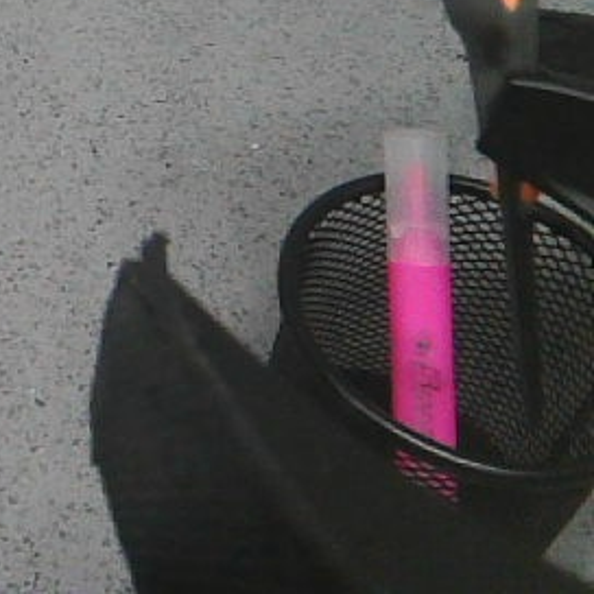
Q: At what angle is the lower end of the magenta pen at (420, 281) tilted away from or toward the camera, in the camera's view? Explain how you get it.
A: Ends: lower (424, 443); upper (416, 129)
Axis, upper to lower (right, down, forward): [-0.03, 0.99, 0.13]
Result: 6° away from the camera
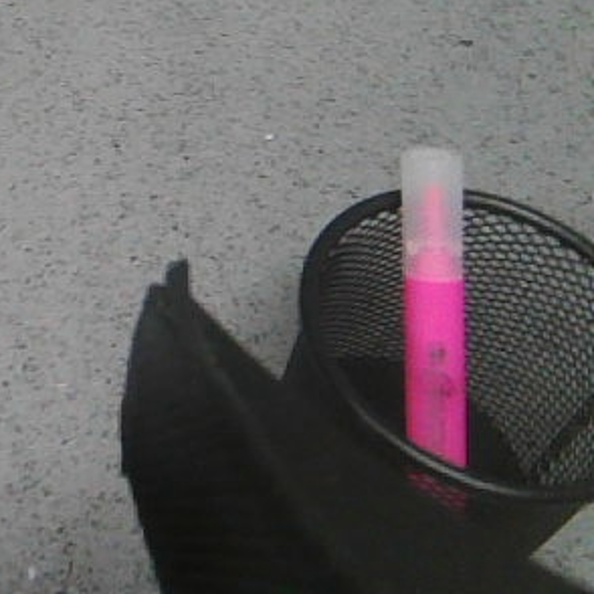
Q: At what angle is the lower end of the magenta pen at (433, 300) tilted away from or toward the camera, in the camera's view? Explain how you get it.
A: Ends: lower (434, 461); upper (432, 148)
Axis, upper to lower (right, down, forward): [-0.03, 0.97, 0.23]
Result: 13° away from the camera
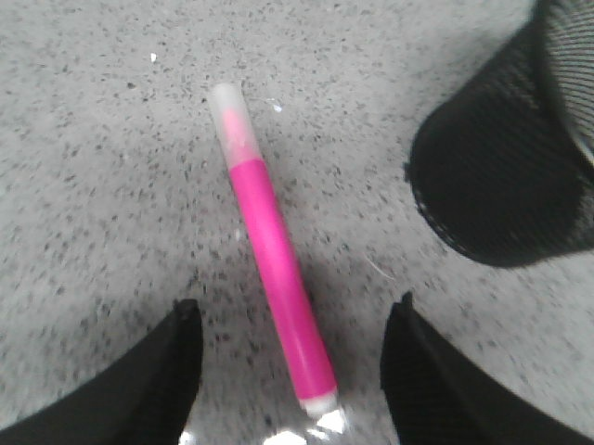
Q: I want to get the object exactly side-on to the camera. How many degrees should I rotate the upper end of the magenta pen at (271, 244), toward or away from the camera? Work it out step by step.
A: Ends: upper (223, 83); lower (322, 415)
Axis, lower to upper (right, down, forward): [-0.30, -0.94, 0.15]
Result: Turn it 8° toward the camera
